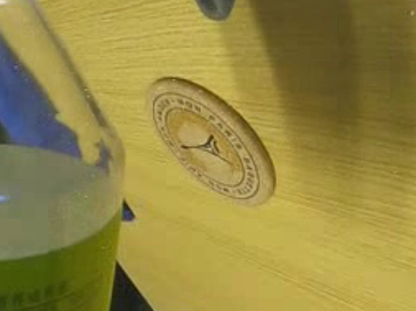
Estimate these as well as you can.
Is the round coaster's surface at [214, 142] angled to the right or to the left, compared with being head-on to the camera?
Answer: left
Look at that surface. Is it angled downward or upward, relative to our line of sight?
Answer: down
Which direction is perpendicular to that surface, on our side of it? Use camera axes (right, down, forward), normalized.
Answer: x=-0.62, y=0.65, z=-0.44
